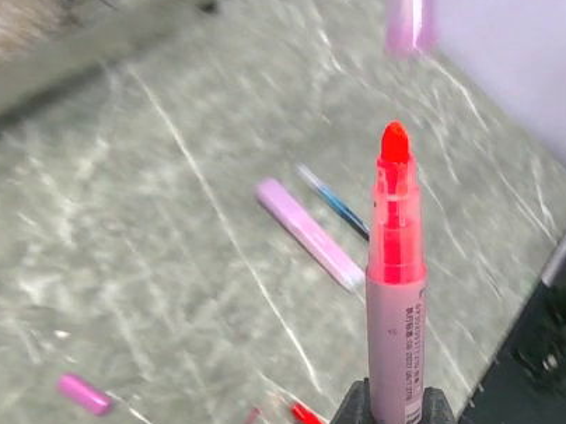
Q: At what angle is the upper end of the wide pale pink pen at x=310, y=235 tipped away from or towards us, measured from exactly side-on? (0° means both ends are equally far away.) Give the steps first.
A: Ends: upper x=260, y=183; lower x=358, y=285
Axis, lower to upper (right, down, forward): [-0.67, -0.70, 0.24]
Result: 11° away from us
